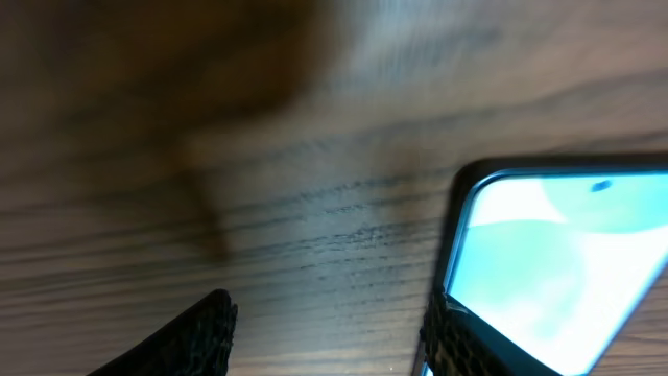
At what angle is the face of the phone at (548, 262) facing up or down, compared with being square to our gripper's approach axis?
6° down.
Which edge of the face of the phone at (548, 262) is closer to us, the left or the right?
Left.
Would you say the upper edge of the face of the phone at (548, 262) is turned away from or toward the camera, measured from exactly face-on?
Toward.
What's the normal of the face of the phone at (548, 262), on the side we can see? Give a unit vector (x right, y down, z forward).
[0.07, 0.52, -0.85]
